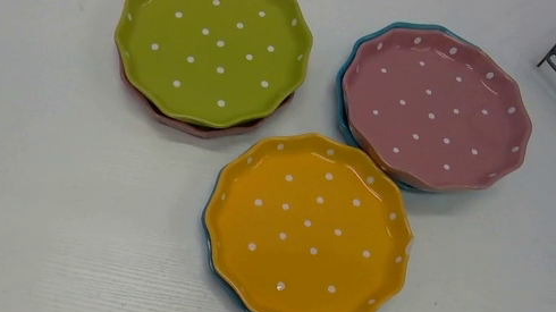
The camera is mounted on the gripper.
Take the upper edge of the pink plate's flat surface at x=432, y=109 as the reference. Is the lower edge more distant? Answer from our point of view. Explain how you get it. Normal (right, down, forward): [0.26, -0.52, -0.82]
Result: no
